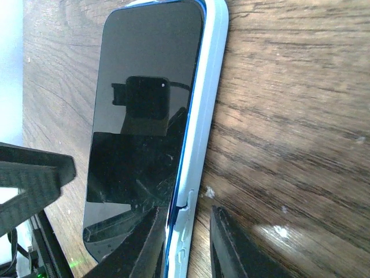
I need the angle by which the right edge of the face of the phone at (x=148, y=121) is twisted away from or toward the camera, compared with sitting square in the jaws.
38 degrees toward the camera
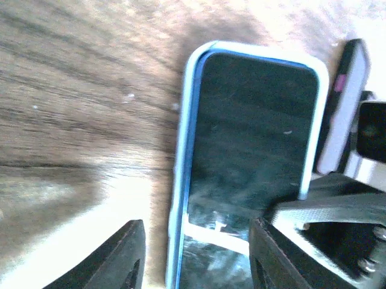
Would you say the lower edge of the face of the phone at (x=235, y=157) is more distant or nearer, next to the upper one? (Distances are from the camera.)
more distant
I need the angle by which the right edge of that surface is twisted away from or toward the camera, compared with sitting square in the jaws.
6 degrees away from the camera
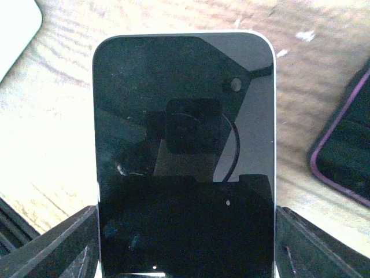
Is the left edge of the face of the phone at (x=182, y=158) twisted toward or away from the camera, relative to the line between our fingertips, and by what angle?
0 degrees
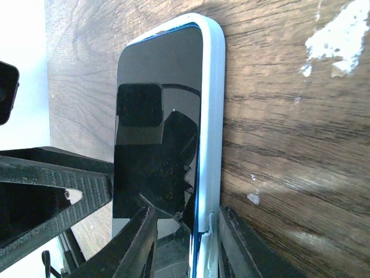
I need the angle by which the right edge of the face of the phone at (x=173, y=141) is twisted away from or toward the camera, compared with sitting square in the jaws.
44 degrees toward the camera
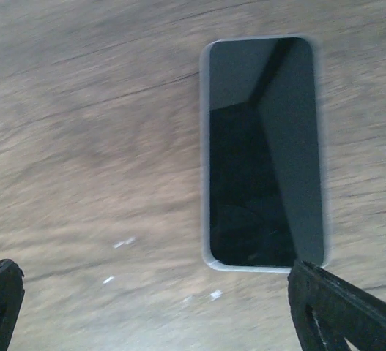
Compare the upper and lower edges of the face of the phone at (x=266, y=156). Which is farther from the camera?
the upper edge
